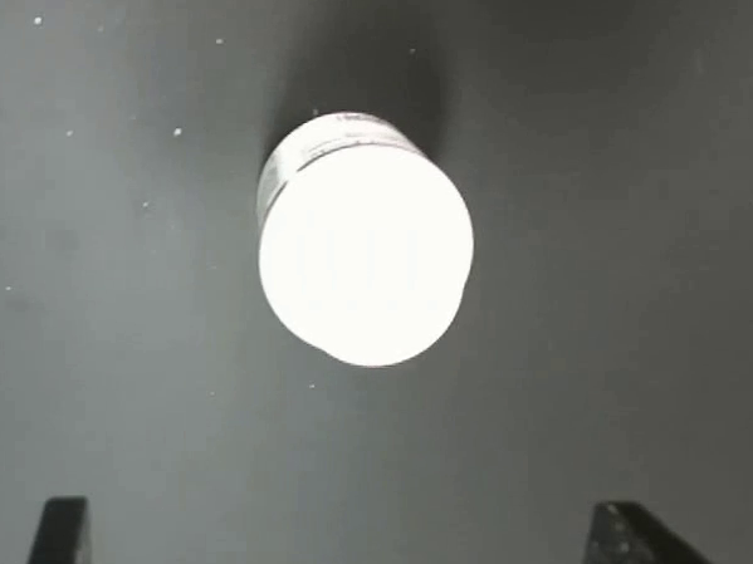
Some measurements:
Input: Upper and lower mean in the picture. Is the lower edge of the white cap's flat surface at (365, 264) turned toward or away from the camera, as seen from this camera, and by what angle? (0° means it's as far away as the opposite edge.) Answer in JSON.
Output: {"direction": "toward", "degrees": 5}
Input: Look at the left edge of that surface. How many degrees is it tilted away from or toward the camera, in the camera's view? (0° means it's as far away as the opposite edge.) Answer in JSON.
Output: {"direction": "toward", "degrees": 7}
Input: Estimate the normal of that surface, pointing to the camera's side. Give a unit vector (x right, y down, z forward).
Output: x=0.13, y=-0.07, z=-0.99
